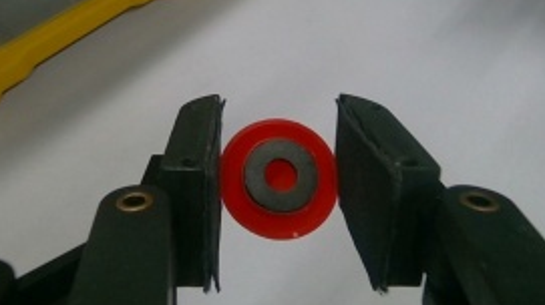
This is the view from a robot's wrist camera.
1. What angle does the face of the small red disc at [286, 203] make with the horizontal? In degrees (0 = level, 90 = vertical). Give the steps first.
Normal (right, down, forward): (0.05, -0.01, -1.00)
Up: (0.12, -0.50, -0.86)
Result: 30°
